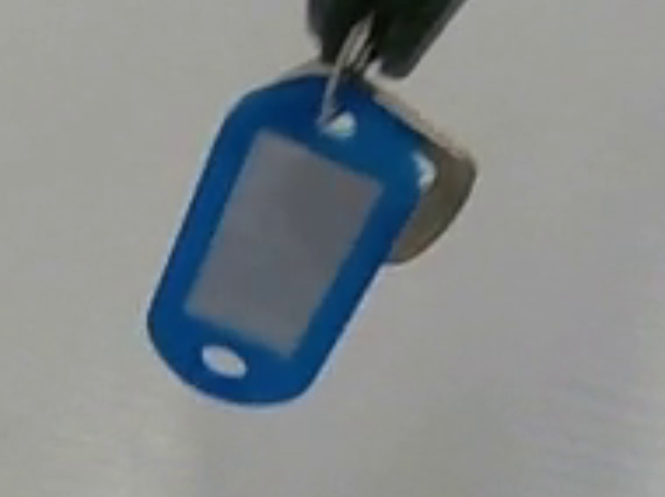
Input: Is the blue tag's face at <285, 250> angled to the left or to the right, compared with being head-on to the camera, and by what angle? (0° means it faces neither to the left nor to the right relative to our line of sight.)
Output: 9 deg to the left
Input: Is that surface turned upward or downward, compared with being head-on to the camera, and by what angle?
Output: 30 deg downward
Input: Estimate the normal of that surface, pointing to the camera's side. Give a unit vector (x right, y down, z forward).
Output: [-0.10, 0.49, -0.87]
